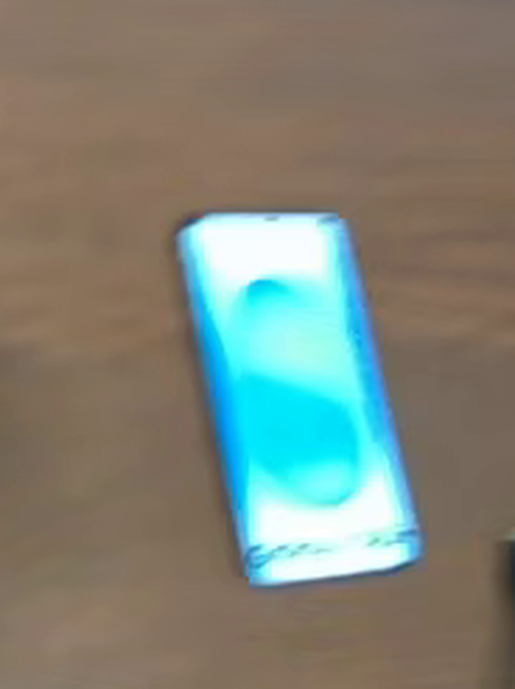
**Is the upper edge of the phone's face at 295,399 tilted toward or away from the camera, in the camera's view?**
away

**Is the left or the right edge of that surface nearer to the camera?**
left

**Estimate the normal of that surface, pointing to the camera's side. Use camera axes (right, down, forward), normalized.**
x=0.47, y=-0.36, z=-0.80

